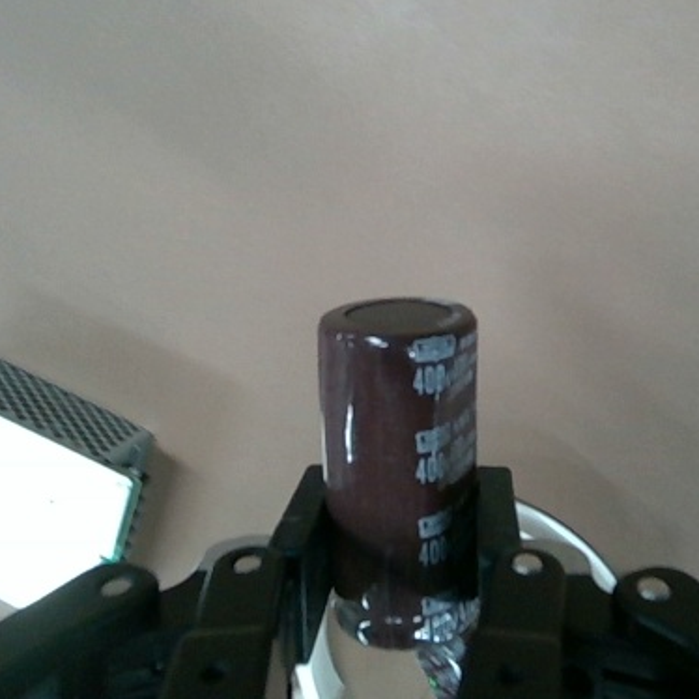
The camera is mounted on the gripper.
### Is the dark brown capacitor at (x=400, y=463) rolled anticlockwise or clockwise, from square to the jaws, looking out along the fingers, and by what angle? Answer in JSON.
{"direction": "clockwise", "degrees": 2}

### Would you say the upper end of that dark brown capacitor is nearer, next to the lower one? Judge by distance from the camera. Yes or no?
Yes.

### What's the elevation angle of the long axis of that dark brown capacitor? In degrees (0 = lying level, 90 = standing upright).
3°.

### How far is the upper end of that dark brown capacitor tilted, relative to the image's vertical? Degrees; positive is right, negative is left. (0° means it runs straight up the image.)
0

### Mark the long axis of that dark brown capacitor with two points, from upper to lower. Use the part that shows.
(x=400, y=299) and (x=401, y=645)

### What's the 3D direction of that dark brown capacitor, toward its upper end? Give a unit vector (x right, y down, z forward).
(-0.02, -0.96, -0.26)

